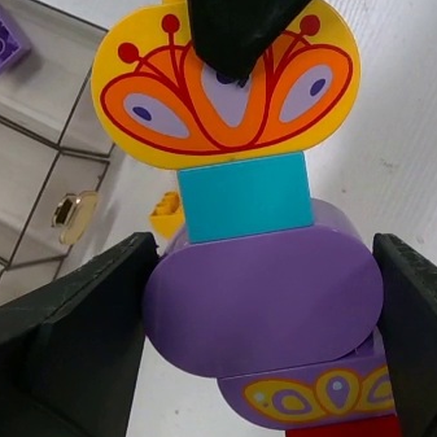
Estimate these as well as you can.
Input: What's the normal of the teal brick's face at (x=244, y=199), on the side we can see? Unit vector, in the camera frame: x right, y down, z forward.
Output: [-0.13, 0.27, -0.96]
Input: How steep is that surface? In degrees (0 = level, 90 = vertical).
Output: 16°
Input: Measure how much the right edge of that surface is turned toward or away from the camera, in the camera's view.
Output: 5° toward the camera
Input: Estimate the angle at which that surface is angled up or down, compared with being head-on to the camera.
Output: 13° down
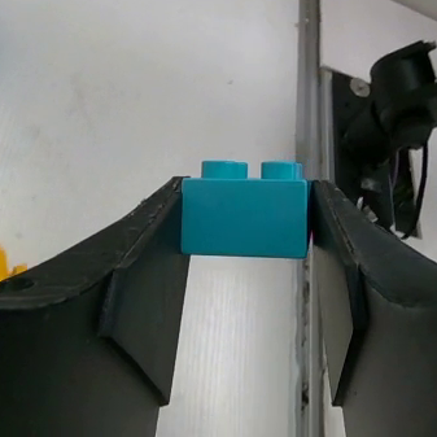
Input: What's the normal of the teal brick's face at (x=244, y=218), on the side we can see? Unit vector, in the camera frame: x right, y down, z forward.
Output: [-0.18, 0.04, -0.98]
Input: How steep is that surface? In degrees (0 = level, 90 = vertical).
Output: 41°
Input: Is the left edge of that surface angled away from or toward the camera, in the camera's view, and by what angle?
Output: 7° away from the camera
